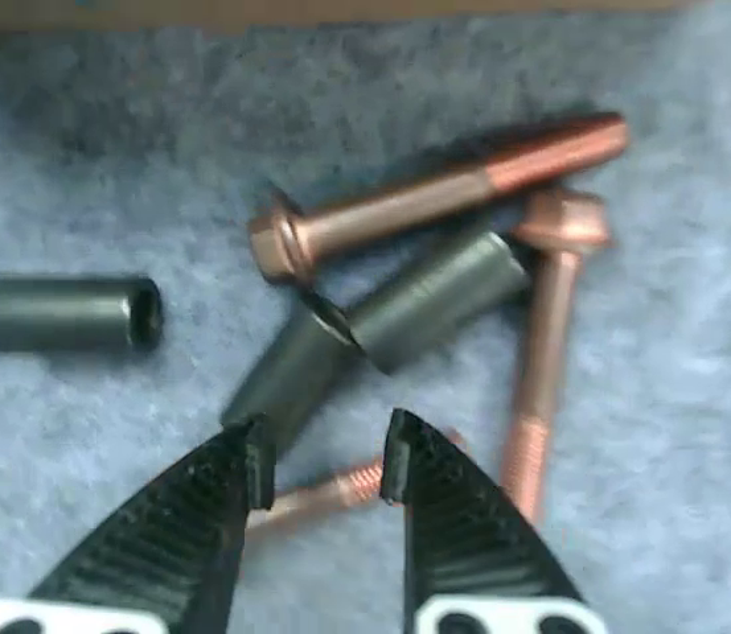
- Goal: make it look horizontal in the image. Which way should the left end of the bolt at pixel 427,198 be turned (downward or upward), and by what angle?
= turn it up by 19°
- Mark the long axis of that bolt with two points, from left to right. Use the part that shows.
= 254,257 and 627,130
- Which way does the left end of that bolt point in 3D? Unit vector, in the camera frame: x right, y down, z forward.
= (-0.95, 0.31, 0.03)
